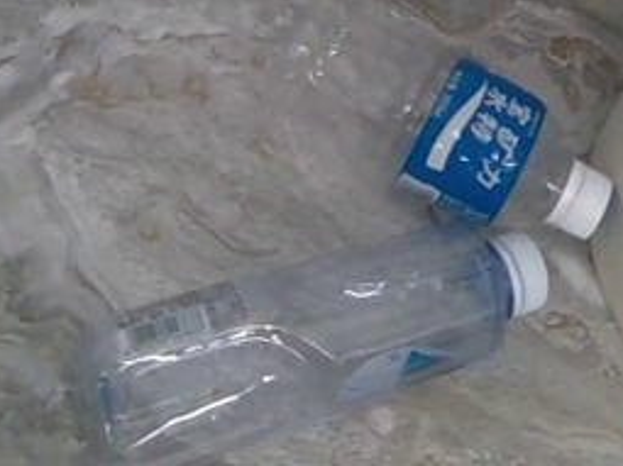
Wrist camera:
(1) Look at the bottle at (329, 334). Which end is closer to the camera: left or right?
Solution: left
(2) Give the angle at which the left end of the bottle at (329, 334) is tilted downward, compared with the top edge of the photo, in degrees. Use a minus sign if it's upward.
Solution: 18
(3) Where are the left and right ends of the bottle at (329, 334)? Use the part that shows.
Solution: (94, 411) and (544, 262)
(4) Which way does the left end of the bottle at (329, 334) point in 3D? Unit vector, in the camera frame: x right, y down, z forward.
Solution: [-0.94, 0.24, -0.25]
